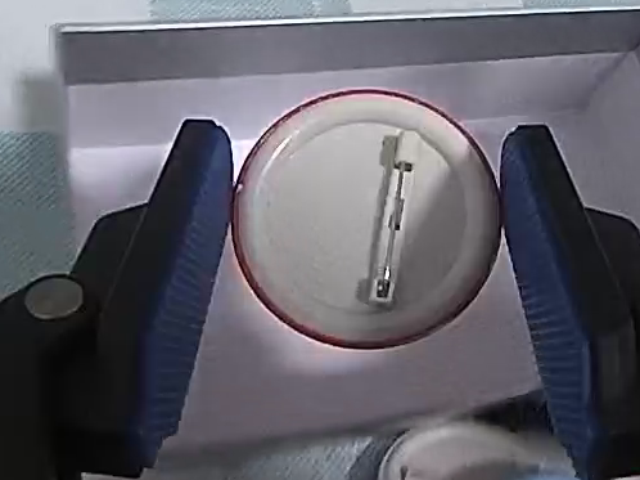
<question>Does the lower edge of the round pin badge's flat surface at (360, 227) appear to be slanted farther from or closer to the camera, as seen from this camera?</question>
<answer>Closer to the camera.</answer>
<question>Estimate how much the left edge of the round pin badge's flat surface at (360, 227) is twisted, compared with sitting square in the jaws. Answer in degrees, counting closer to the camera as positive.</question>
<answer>-2</answer>
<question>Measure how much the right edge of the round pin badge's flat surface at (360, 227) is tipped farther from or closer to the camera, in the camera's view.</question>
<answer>Closer to the camera by 1 degree.</answer>
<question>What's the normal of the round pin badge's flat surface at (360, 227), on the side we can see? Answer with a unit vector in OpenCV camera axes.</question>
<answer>[-0.07, -0.12, -0.99]</answer>
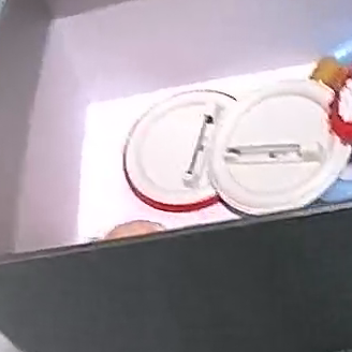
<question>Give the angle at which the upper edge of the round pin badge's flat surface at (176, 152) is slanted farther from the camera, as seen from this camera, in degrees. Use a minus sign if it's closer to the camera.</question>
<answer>37</answer>
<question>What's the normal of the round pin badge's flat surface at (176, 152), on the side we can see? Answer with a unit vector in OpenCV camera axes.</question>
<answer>[-0.29, -0.55, -0.78]</answer>
